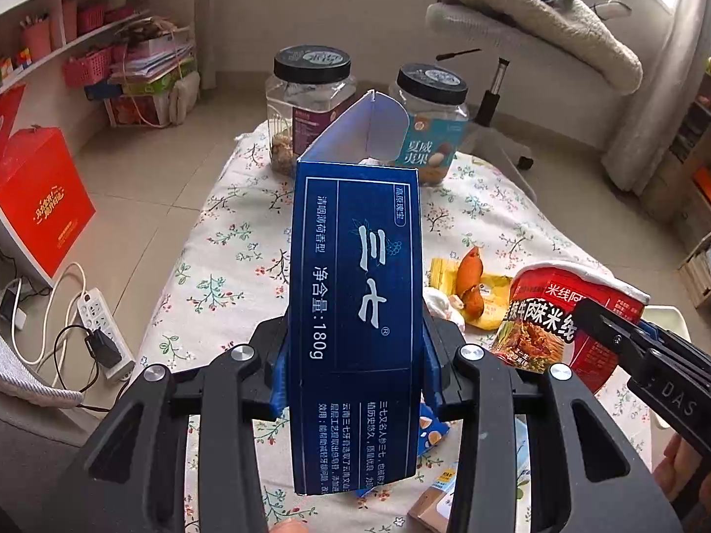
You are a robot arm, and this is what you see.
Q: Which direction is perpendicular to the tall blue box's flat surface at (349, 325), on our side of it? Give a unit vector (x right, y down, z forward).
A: [0.14, 0.00, -0.99]
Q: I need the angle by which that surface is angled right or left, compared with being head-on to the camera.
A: Right by 7°
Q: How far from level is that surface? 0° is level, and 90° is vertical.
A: 34°
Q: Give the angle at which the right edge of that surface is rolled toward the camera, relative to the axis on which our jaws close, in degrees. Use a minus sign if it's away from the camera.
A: -8
